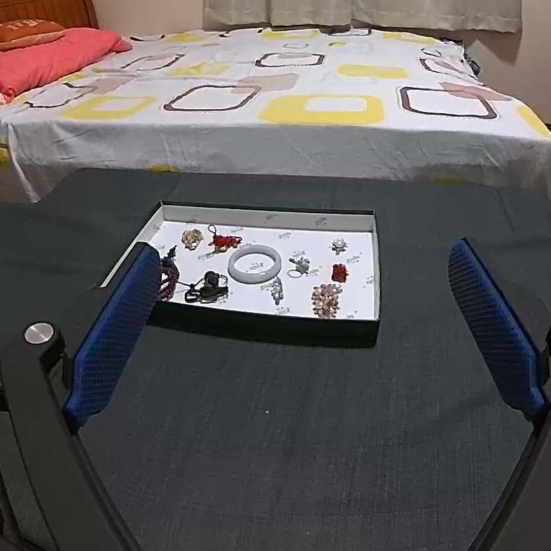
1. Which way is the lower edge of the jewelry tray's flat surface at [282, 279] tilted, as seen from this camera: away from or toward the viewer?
Toward the viewer.
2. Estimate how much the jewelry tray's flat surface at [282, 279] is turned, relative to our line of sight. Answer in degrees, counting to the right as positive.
-5
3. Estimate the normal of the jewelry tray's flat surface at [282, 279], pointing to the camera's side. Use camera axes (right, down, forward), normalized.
[-0.07, -0.75, -0.66]
